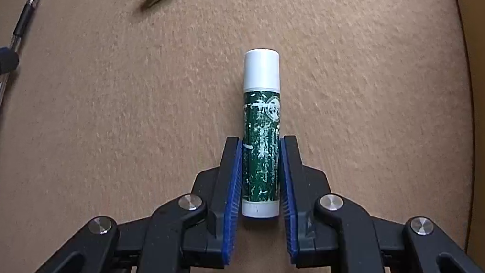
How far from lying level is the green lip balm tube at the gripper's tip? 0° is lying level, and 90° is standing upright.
5 deg

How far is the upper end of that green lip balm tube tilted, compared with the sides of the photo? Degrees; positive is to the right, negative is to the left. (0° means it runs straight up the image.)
1

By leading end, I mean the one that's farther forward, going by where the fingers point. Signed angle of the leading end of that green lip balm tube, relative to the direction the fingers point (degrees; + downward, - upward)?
-63

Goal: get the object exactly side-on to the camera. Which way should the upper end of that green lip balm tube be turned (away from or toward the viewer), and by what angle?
Turn it 1 deg away from the viewer

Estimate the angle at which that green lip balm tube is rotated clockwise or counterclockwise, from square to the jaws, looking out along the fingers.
1 deg CW

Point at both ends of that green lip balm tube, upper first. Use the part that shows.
column 262, row 49 and column 259, row 218

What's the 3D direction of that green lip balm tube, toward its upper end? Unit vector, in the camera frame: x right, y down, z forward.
[0.02, -1.00, -0.02]

